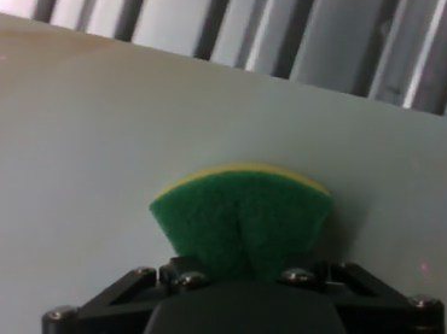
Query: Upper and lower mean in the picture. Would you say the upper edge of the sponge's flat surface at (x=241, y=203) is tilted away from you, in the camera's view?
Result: Yes
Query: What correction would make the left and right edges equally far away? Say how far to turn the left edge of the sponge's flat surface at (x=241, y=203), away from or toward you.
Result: 0 degrees
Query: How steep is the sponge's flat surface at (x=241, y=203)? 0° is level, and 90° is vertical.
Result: 35 degrees
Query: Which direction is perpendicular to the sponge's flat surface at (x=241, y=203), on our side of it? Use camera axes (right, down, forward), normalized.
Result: x=-0.03, y=-0.48, z=-0.88
